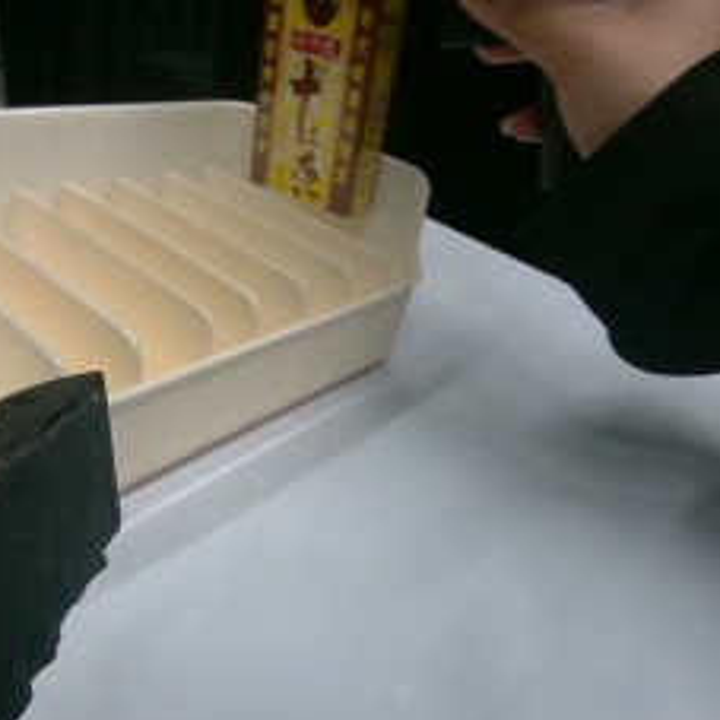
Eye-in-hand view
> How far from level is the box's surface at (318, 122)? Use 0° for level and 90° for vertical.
88 deg
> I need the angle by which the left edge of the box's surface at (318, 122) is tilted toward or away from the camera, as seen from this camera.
away by 34 deg
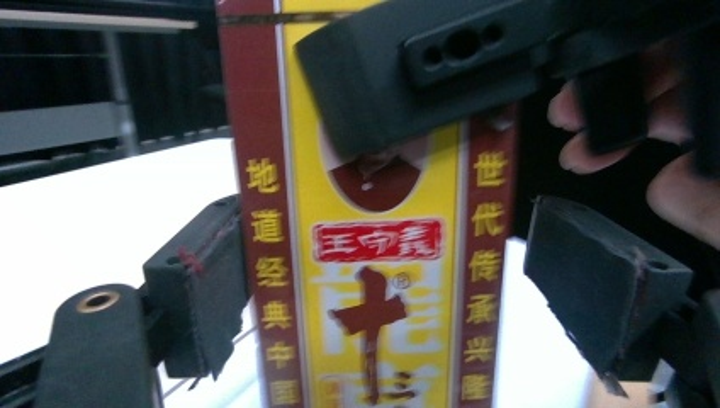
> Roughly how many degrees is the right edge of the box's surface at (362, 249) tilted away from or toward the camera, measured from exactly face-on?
toward by 1 deg
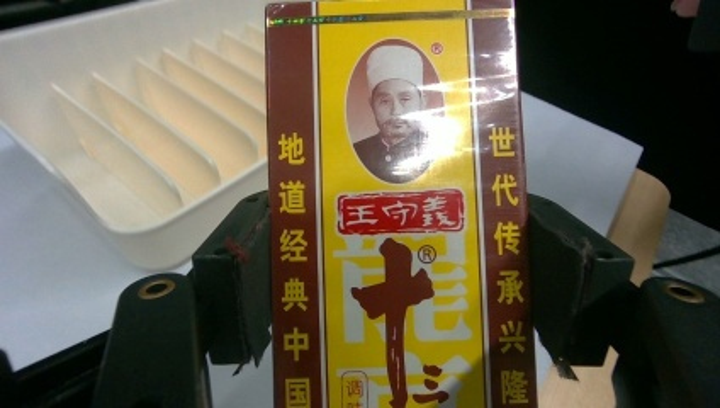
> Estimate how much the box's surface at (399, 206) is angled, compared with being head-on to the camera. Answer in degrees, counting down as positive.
-3
